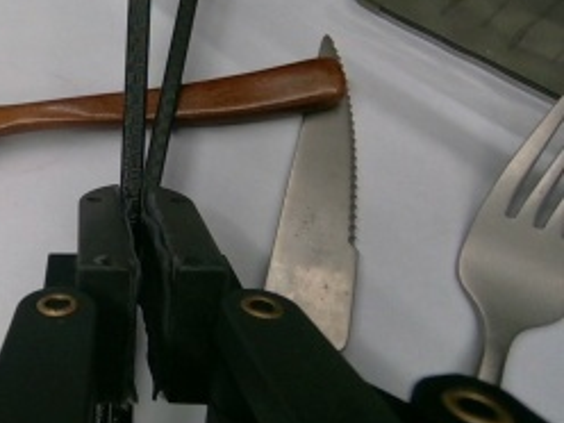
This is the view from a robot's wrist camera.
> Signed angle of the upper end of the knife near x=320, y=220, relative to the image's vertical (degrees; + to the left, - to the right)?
-4
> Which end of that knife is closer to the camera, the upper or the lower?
Lower
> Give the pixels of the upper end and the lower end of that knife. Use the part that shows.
x=328, y=97 and x=312, y=344
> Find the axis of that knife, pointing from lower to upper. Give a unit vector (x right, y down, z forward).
(0.09, -0.91, 0.40)
